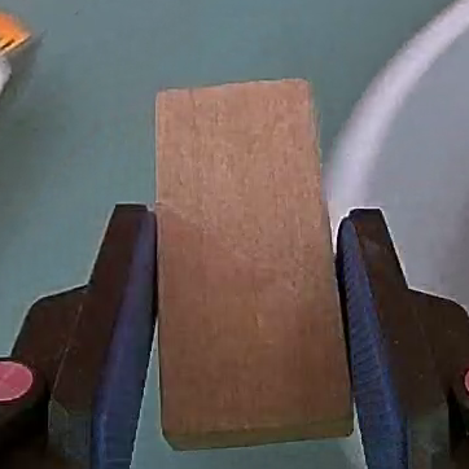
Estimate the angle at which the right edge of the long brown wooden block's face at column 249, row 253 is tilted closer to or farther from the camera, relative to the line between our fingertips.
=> 5 degrees closer
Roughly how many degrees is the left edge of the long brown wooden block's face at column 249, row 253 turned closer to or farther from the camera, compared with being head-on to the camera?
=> 5 degrees farther
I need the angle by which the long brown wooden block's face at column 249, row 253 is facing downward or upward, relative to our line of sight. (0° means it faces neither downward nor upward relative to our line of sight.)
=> 24 degrees up
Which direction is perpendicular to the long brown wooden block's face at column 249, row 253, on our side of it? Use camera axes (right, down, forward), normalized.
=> (-0.09, -0.42, -0.90)
